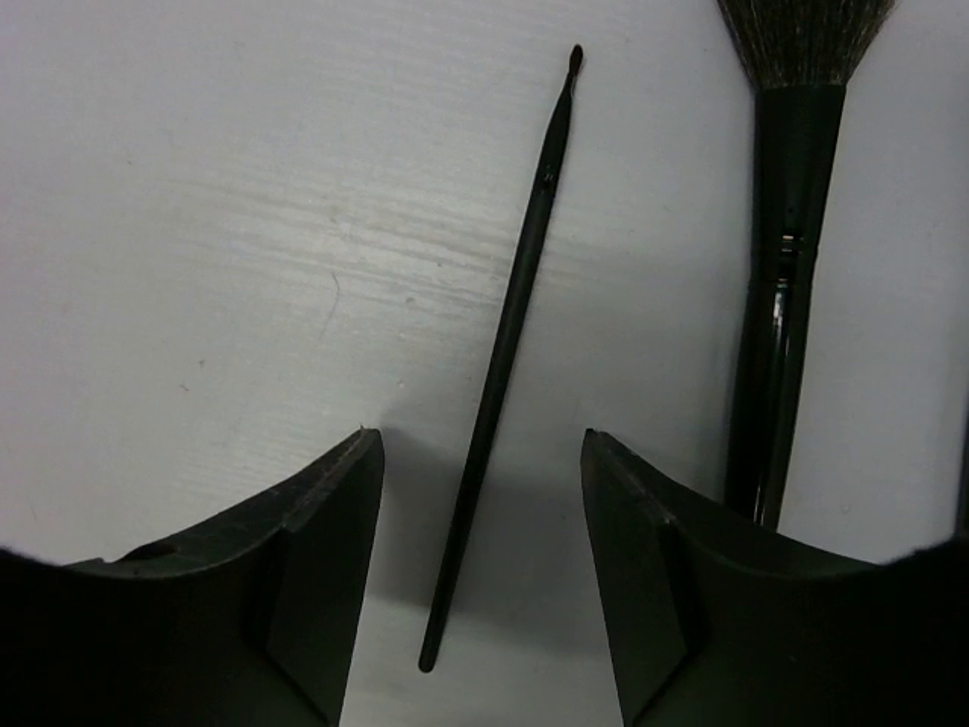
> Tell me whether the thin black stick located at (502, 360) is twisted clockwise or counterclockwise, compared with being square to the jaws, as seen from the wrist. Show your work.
Ends: upper (579, 46); lower (425, 671)
Axis, lower to upper (right, down, forward): (0.24, -0.97, -0.08)
Fingers: (0.00, -0.76, 0.65)
Result: Clockwise
